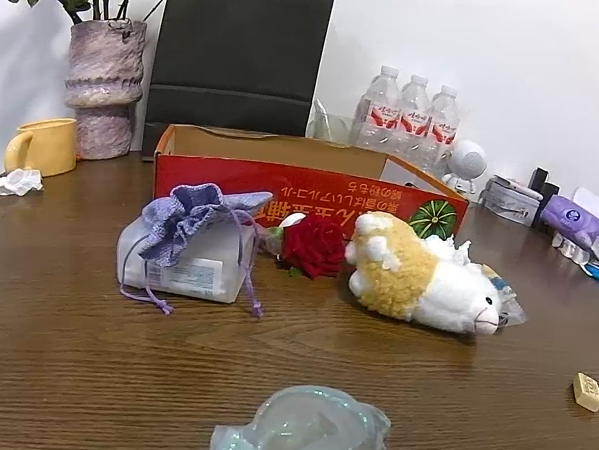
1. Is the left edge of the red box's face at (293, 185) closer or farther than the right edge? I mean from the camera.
Closer
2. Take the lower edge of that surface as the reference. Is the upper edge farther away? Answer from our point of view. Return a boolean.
False
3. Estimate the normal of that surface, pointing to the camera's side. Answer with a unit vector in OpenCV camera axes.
(0.21, 0.40, -0.89)
